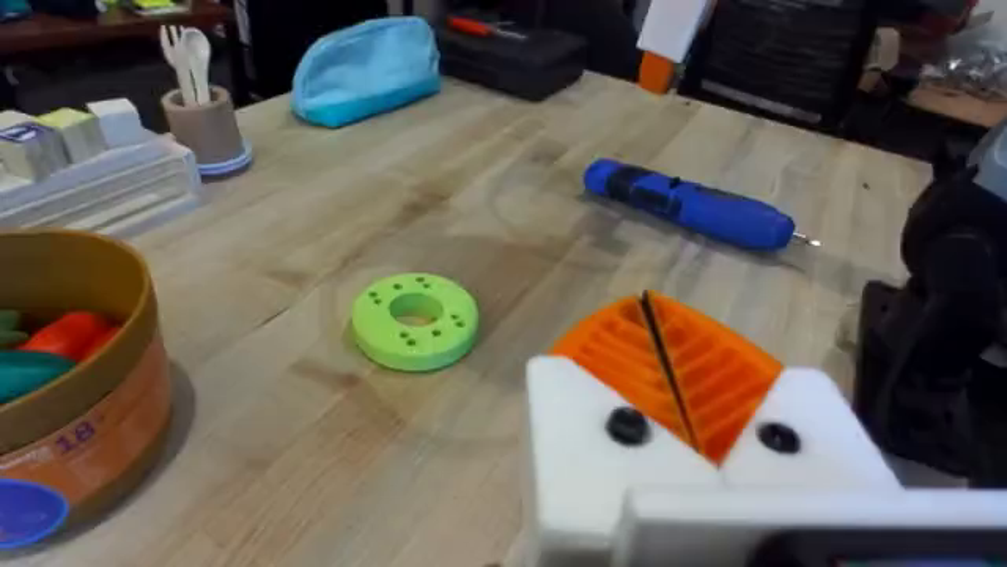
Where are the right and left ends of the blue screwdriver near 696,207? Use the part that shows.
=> 819,247 and 586,170
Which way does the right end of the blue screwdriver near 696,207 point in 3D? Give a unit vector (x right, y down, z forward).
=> x=0.84, y=0.37, z=-0.39
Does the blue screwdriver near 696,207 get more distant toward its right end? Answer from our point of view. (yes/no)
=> No
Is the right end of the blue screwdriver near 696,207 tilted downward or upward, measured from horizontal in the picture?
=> Down
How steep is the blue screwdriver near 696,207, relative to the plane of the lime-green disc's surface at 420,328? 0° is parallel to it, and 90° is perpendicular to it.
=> 3°
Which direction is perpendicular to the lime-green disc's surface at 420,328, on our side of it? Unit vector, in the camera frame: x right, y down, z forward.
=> x=0.11, y=-0.77, z=-0.63
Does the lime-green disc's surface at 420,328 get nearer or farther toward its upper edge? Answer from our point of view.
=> Farther
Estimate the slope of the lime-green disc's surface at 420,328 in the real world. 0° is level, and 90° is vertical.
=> 2°
